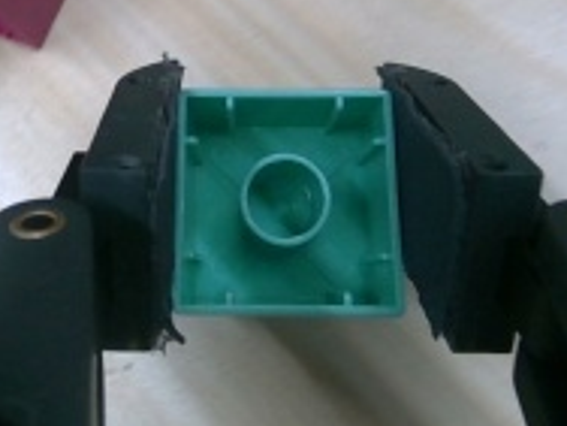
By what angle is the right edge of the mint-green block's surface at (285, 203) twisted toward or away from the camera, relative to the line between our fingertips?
2 degrees toward
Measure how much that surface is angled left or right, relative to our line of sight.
3 degrees right
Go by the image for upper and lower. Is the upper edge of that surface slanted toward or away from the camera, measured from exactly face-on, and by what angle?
11 degrees away
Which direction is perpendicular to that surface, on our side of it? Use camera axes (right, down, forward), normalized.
x=0.05, y=-0.19, z=-0.98
